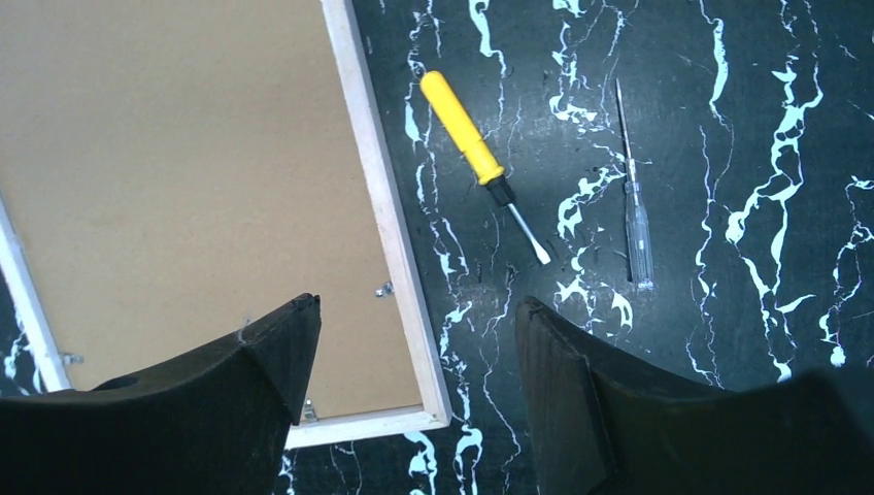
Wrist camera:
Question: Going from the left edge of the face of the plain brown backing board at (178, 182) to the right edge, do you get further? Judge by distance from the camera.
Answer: no

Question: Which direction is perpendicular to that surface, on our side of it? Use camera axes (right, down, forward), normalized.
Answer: [-0.16, 0.15, -0.98]

